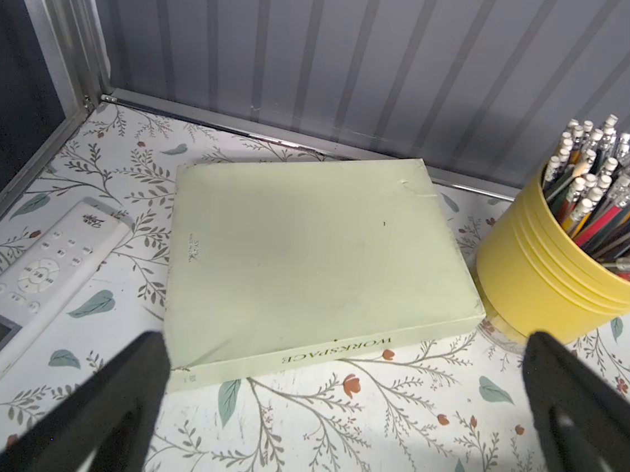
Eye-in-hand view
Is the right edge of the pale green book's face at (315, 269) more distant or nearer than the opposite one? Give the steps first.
Normal (right, down, forward): (0.18, -0.48, -0.86)
Result: more distant
